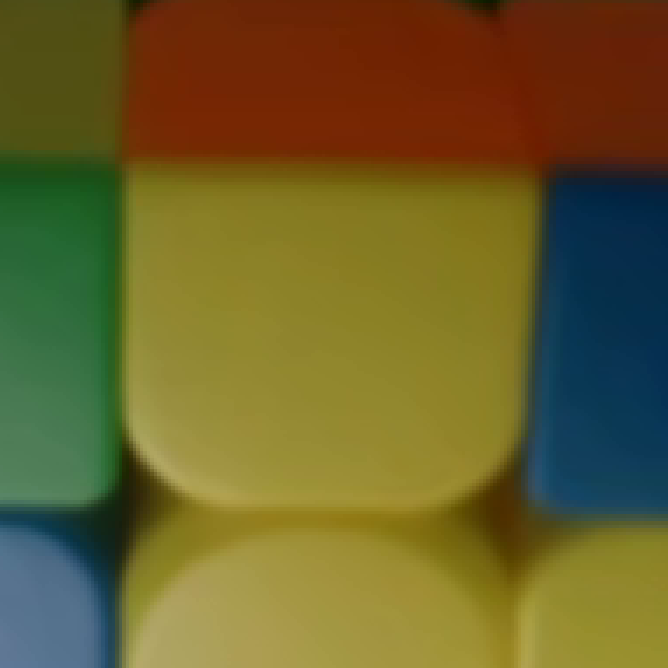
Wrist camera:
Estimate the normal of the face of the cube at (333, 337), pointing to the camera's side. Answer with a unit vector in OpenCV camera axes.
[0.04, 0.48, -0.88]
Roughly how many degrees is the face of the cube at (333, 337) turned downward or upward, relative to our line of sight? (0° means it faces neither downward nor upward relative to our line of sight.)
29° downward
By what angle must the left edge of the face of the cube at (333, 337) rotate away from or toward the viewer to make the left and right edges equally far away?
Turn it 3° away from the viewer
